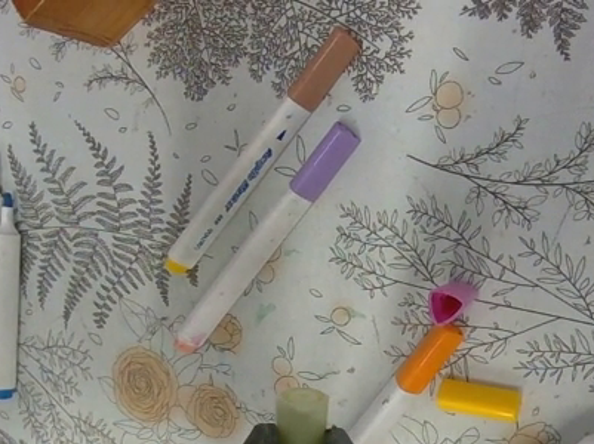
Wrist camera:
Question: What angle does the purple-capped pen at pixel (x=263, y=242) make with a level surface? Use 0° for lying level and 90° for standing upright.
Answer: 2 deg

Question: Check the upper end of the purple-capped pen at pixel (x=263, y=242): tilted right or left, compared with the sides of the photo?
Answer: Right

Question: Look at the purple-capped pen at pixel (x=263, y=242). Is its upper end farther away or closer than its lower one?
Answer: Closer

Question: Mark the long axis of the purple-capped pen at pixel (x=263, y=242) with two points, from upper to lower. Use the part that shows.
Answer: (x=352, y=131) and (x=178, y=349)

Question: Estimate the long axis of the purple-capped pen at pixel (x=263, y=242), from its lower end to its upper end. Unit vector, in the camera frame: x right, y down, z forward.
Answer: x=0.61, y=-0.74, z=-0.27

